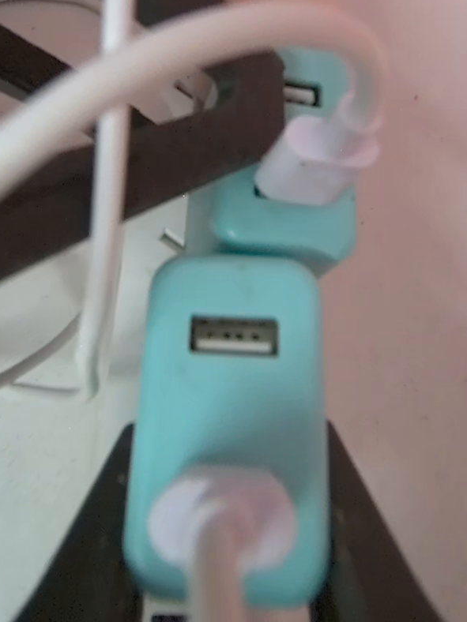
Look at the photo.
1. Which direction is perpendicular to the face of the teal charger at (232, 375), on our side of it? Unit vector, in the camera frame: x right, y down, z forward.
(0.05, -0.20, -0.98)
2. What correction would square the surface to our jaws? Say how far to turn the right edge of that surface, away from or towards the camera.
Turn it towards the camera by 3°.
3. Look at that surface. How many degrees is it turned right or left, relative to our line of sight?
Right by 3°.
